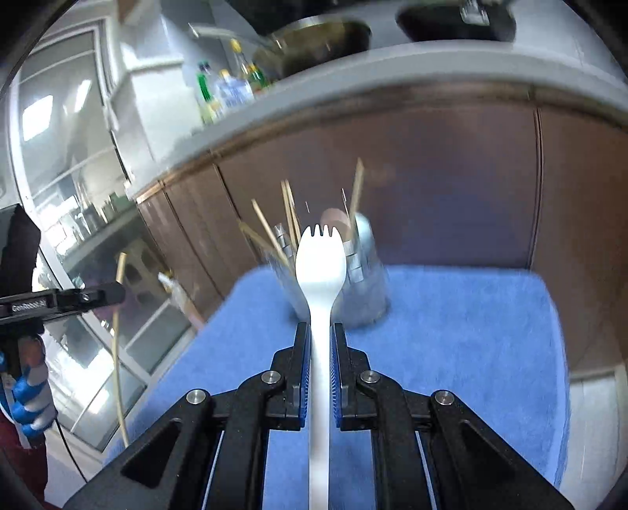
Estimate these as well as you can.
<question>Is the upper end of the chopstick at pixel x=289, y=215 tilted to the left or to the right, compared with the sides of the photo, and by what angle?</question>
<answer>10° left</answer>
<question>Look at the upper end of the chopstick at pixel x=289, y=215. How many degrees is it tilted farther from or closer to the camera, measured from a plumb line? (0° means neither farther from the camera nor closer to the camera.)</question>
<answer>19° farther</answer>
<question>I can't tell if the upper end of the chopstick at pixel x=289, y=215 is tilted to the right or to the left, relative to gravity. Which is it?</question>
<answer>Right</answer>
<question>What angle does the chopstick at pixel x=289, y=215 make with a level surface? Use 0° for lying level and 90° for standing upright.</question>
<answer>68°</answer>
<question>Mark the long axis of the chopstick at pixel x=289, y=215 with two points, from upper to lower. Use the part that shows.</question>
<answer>x=282, y=180 and x=295, y=250</answer>
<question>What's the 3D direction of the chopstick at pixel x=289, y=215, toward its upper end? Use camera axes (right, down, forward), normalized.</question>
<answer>(-0.17, -0.97, -0.16)</answer>
